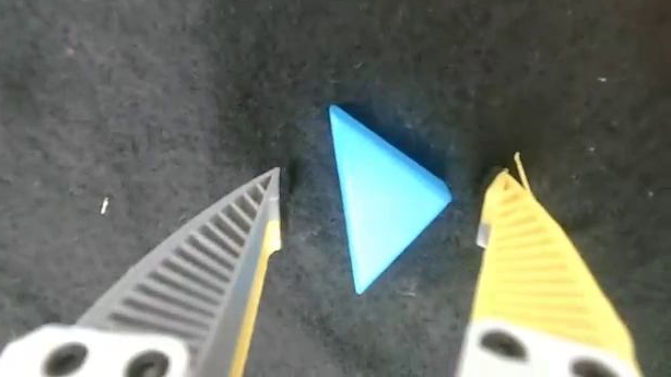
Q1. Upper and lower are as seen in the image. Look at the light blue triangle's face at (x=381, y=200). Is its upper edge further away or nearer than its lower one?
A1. nearer

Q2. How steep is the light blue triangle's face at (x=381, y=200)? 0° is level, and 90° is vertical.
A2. 8°

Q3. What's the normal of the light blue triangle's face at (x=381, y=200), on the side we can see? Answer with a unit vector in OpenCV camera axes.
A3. [-0.02, 0.40, -0.92]

